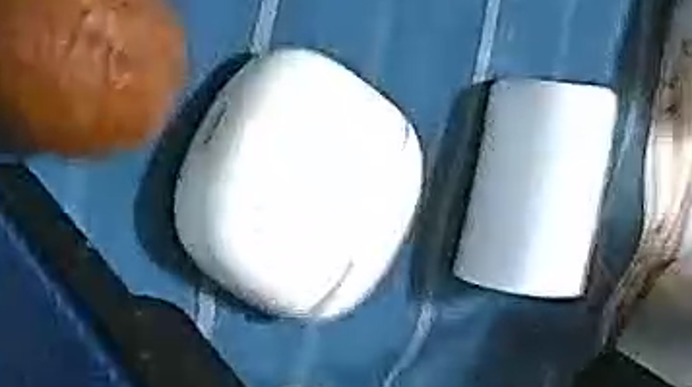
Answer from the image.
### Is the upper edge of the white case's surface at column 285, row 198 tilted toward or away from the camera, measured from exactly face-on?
toward the camera

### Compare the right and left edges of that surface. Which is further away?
the right edge

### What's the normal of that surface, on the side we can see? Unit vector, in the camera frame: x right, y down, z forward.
(0.59, 0.24, -0.77)

